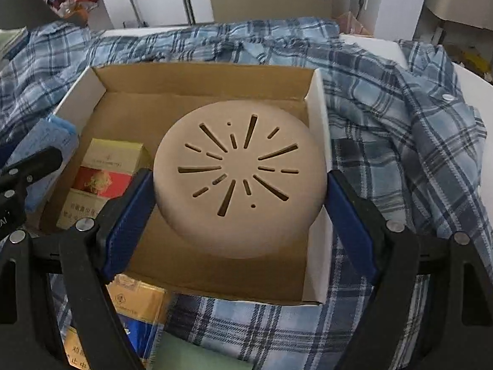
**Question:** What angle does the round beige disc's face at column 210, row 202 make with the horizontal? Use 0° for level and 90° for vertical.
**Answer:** 6°.

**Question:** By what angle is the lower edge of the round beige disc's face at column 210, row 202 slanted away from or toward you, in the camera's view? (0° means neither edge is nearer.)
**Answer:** Toward by 25°.

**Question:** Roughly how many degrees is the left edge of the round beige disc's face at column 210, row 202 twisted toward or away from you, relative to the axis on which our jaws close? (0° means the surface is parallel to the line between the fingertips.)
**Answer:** Away by 2°.

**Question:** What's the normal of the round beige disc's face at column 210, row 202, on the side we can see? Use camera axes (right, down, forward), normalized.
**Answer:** x=0.00, y=-0.48, z=-0.88

